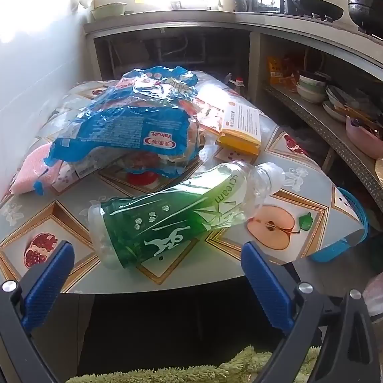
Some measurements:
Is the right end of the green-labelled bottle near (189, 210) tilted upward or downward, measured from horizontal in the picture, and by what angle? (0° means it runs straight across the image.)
Upward by 23 degrees.
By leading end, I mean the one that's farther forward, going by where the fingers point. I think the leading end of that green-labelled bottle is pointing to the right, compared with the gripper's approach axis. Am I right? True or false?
True.
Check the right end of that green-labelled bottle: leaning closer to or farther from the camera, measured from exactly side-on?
Farther from the camera.
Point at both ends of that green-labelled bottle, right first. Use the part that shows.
(282, 168) and (94, 246)
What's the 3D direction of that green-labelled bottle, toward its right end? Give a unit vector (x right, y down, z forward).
[0.88, -0.34, 0.34]
